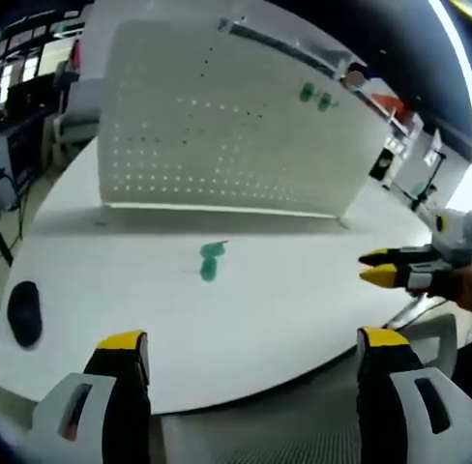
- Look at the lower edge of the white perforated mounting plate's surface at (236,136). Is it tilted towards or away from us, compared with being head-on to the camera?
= Away from us.
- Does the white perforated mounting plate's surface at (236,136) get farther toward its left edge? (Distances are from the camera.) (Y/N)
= N
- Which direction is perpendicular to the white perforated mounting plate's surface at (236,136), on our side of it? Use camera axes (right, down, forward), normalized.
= (0.29, 0.68, -0.68)
